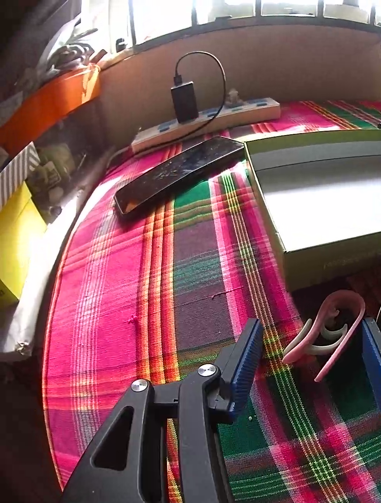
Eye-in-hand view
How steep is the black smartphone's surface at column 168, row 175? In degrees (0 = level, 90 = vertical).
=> 1°
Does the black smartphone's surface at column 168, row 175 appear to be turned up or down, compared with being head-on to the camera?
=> Up
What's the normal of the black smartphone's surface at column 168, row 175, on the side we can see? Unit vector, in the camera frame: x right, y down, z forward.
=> x=-0.36, y=-0.65, z=-0.67
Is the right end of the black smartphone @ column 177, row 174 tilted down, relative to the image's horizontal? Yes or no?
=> No
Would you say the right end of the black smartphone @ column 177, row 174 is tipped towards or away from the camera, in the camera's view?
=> Away from the camera
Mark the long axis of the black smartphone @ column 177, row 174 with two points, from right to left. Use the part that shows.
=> column 243, row 144 and column 114, row 212
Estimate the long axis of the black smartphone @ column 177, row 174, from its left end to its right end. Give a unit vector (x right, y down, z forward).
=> x=0.84, y=-0.54, z=0.10
